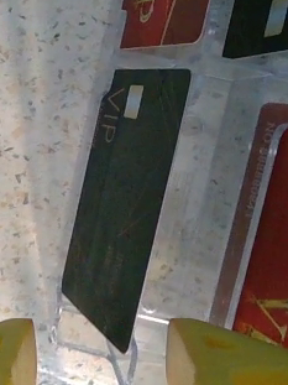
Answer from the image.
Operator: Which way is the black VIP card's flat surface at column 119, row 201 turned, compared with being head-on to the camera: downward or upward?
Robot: Upward.
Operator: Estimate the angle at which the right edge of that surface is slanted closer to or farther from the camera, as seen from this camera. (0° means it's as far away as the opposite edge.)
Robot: Closer to the camera by 58 degrees.
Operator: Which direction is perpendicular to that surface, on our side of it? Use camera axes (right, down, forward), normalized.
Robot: x=-0.82, y=-0.14, z=-0.56
